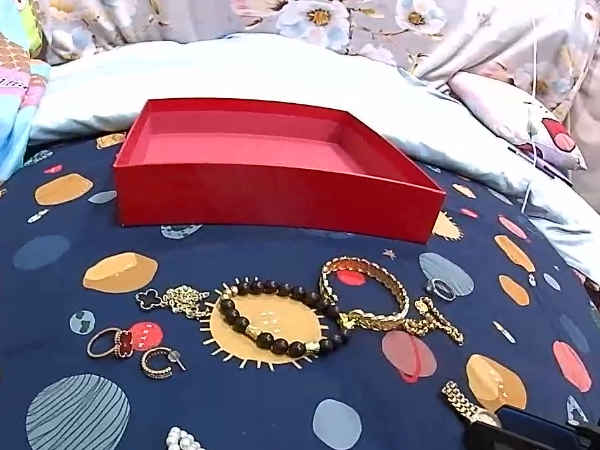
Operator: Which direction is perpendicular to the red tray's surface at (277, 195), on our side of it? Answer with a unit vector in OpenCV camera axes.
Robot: (0.19, 0.53, -0.83)
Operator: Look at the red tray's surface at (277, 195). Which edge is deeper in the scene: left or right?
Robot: the right edge
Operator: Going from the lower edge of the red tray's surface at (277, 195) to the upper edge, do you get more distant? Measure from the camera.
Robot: no
